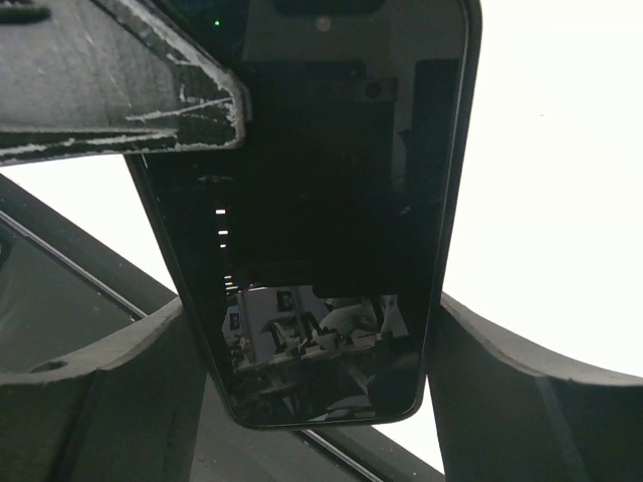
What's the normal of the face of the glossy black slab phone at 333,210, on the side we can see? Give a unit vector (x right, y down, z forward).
[0.01, 0.55, -0.84]
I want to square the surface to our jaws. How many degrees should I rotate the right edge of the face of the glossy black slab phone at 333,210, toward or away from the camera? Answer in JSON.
{"turn": "toward", "degrees": 1}
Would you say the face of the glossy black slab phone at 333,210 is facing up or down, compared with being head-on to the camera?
Down.
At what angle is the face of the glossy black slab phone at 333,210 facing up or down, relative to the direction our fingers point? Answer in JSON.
{"direction": "up", "degrees": 16}
